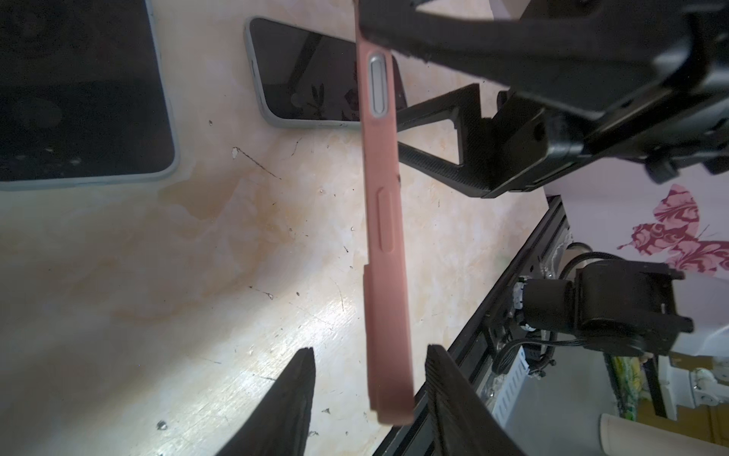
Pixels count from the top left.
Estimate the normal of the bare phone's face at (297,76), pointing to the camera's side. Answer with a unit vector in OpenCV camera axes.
[0.60, -0.13, -0.79]
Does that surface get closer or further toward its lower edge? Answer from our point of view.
closer
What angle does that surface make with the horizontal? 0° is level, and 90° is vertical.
1°
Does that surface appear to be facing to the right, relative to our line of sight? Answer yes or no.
yes
